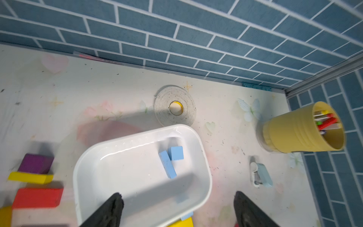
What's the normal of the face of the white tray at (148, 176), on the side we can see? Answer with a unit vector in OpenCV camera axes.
(0.35, -0.33, -0.88)

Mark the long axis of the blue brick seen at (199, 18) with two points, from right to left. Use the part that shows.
(244, 31) and (152, 6)

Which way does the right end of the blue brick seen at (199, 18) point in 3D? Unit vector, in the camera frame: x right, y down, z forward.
(0.95, 0.03, 0.32)

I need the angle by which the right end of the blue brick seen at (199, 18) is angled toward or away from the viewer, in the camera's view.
away from the viewer by 23°

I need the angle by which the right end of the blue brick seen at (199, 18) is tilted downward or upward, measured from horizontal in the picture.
downward by 15°

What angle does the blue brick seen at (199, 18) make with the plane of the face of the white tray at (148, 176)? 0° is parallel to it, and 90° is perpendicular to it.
2°

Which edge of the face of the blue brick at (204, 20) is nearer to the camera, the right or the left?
the left edge

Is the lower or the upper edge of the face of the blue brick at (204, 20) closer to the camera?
the upper edge

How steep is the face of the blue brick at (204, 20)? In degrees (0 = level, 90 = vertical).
88°

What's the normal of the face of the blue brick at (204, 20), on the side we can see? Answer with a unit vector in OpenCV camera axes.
(0.07, 0.96, -0.28)

